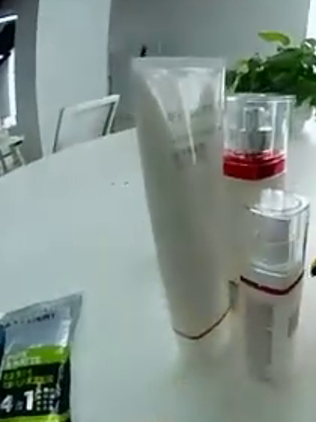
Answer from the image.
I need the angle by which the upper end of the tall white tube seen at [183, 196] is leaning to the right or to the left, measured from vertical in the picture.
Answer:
6 degrees to the left.
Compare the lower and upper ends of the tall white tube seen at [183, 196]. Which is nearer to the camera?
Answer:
The upper end.
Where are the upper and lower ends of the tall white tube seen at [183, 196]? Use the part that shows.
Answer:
[176, 54] and [205, 338]
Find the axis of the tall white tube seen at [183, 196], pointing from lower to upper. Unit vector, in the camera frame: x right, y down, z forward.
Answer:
x=-0.17, y=-0.91, z=-0.37
